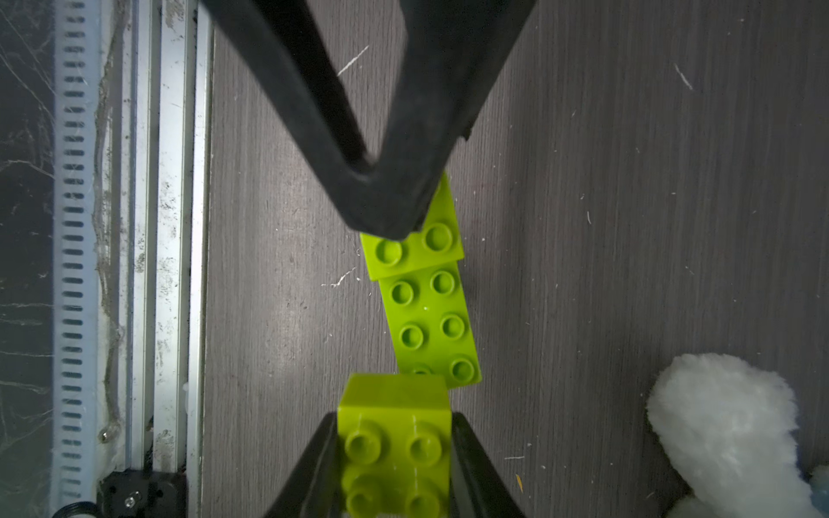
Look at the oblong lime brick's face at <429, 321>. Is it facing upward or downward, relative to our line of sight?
Down.
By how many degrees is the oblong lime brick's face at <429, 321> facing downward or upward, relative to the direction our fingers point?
21° up.
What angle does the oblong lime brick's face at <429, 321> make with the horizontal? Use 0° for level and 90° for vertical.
3°.
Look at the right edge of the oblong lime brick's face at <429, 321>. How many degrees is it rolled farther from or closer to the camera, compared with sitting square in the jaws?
0°.
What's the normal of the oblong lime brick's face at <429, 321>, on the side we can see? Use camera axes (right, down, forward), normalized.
x=0.04, y=0.09, z=-1.00
